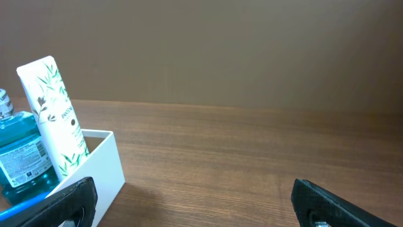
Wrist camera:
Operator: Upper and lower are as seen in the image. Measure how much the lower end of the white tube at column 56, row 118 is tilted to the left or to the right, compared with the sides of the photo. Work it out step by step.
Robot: Ends: lower column 76, row 174; upper column 35, row 57
Result: To the right by 19 degrees
